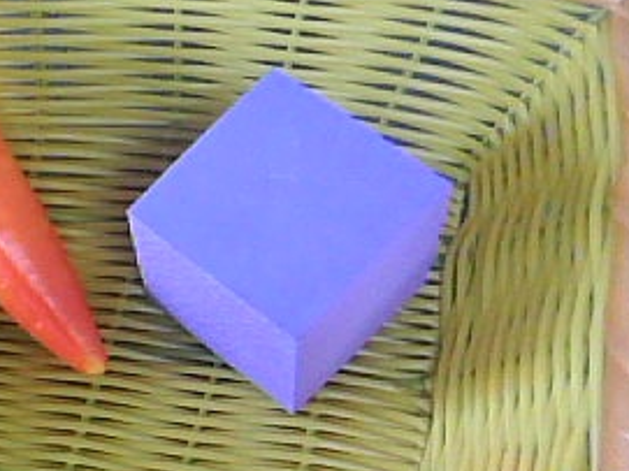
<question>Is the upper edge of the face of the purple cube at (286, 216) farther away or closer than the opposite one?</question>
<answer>farther away</answer>
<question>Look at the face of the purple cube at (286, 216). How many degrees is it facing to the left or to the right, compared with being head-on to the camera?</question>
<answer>1° to the right</answer>
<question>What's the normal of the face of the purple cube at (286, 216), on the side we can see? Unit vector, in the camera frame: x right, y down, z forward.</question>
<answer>[0.04, -0.45, -0.89]</answer>
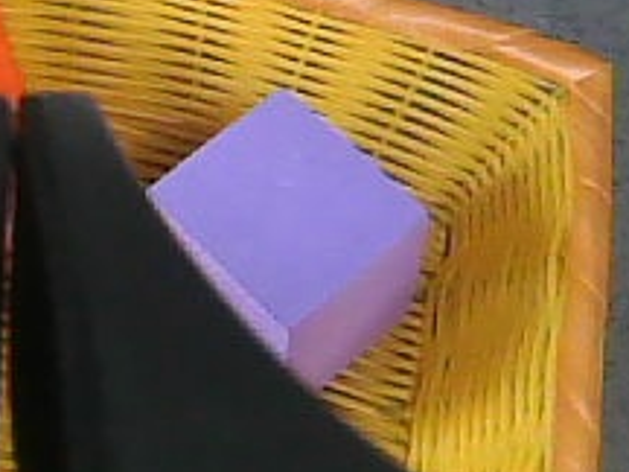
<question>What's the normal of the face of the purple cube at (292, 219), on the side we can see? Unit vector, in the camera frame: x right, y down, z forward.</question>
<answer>[0.08, -0.50, -0.86]</answer>
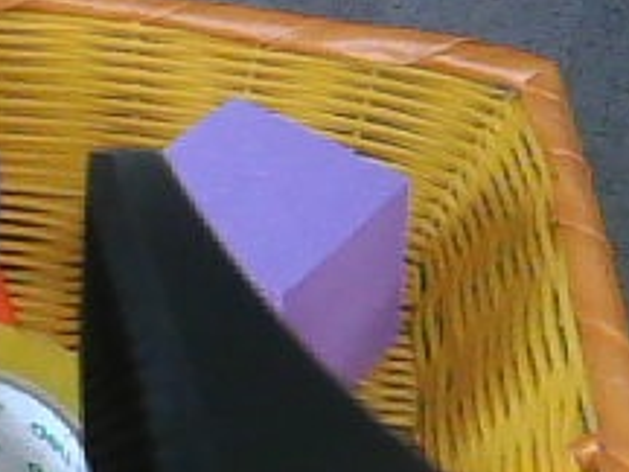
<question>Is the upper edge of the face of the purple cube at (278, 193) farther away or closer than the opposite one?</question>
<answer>farther away</answer>
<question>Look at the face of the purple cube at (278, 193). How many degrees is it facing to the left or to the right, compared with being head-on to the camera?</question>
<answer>5° to the right</answer>
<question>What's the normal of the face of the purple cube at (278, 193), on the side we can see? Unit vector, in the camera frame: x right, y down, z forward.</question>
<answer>[0.07, -0.74, -0.67]</answer>
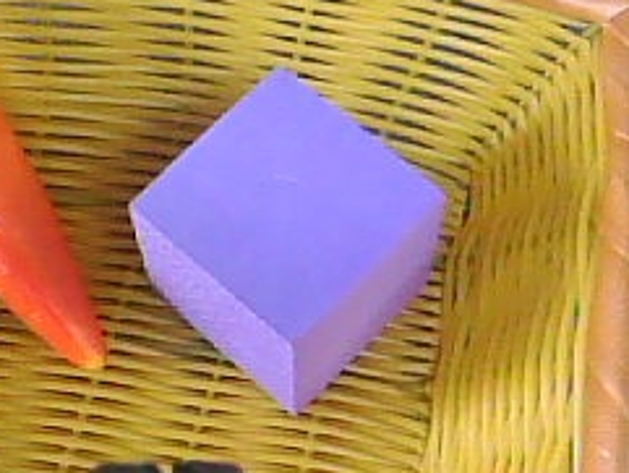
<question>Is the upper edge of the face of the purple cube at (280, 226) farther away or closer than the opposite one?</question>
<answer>farther away</answer>
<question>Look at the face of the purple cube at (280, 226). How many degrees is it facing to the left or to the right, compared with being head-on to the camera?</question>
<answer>0°</answer>
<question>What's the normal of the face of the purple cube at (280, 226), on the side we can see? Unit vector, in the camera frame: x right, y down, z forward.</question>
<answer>[0.02, -0.40, -0.91]</answer>
